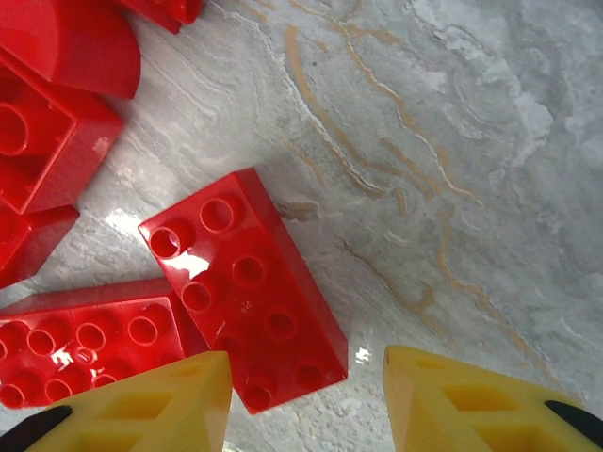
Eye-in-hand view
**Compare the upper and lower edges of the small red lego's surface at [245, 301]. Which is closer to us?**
the upper edge

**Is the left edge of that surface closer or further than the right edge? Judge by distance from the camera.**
further

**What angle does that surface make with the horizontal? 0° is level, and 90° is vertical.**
2°

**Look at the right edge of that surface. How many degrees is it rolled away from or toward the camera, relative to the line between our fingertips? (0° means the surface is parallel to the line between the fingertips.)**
6° toward the camera

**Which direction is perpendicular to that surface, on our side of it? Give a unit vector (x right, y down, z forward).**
[-0.12, 0.19, -0.97]

